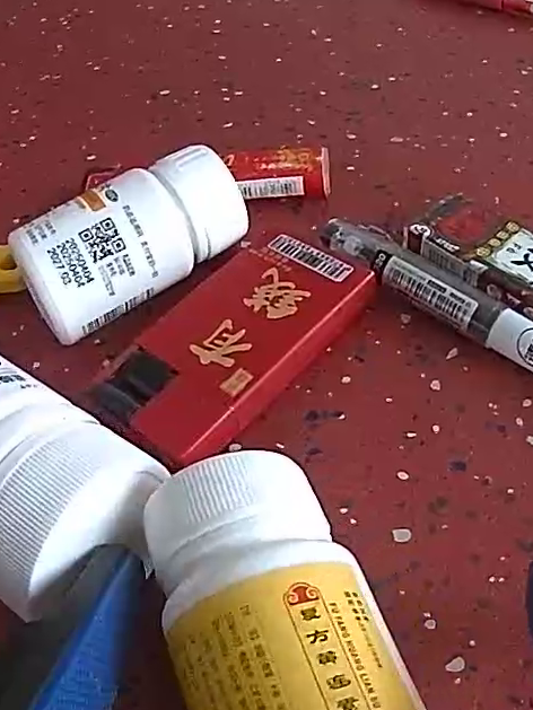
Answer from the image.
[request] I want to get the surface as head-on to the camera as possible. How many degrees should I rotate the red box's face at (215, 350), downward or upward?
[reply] Turn it 40° down
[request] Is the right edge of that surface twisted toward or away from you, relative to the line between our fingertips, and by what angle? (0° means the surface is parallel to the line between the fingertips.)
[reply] 3° toward
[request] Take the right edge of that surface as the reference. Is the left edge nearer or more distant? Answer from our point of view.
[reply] More distant
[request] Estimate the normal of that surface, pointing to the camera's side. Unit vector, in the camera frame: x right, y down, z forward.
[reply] x=-0.12, y=-0.63, z=-0.77
